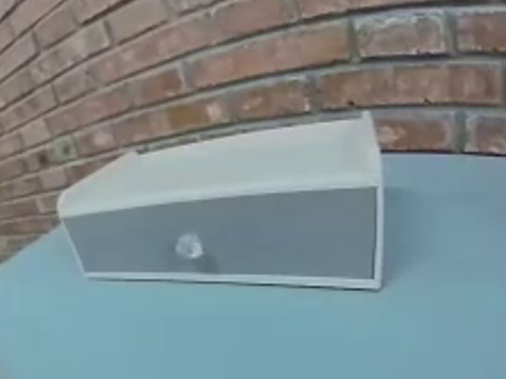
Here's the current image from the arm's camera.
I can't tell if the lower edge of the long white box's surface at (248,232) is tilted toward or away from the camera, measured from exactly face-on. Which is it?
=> away
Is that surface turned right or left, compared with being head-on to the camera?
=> left
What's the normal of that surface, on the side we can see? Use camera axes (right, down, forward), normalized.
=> [-0.24, 0.30, -0.92]
